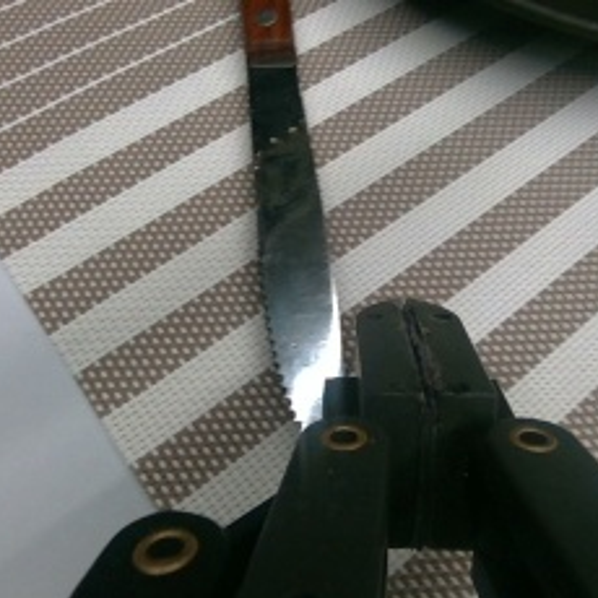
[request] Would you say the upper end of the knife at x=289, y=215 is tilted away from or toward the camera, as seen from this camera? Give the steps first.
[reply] Ends: upper x=264, y=0; lower x=311, y=406
Axis, lower to upper (right, down, forward): (-0.10, -0.90, 0.42)
Result: away
